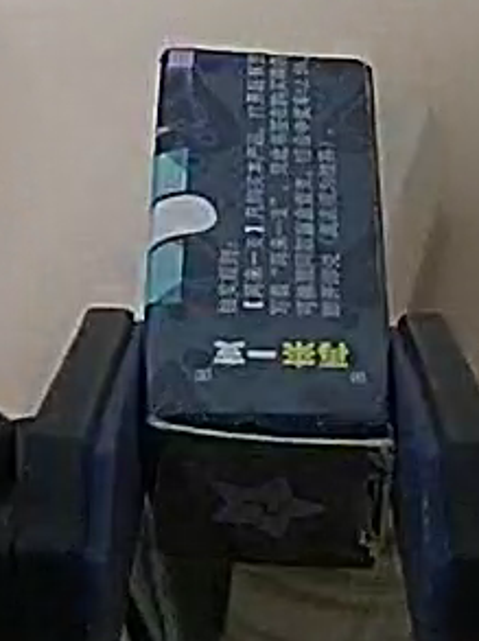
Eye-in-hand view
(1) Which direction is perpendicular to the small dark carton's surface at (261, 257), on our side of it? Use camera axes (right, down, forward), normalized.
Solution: [0.01, -0.65, -0.76]
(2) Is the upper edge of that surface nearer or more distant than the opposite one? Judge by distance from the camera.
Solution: more distant
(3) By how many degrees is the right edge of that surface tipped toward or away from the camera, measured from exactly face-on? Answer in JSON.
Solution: {"direction": "away", "degrees": 1}
